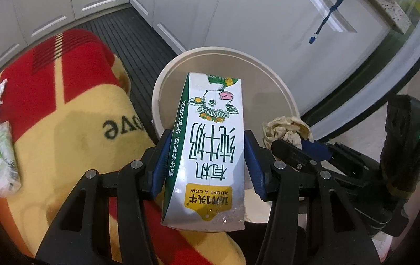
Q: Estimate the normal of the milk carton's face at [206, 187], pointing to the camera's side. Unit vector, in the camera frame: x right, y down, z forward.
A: [0.18, -0.28, -0.94]
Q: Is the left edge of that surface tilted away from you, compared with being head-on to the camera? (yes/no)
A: No
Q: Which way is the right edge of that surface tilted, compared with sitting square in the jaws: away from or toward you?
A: Away from me
